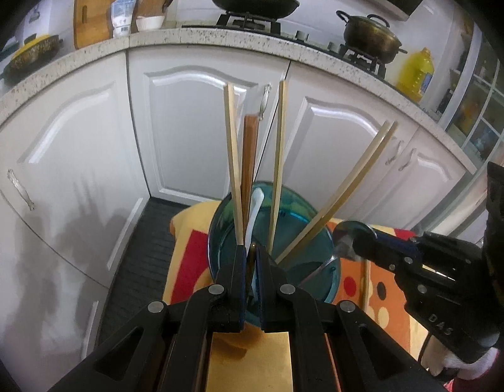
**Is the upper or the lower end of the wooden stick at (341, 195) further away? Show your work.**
Ends: upper (394, 120); lower (278, 265)
Axis, lower to upper (right, down, forward): [0.45, -0.75, -0.49]
Result: The lower end

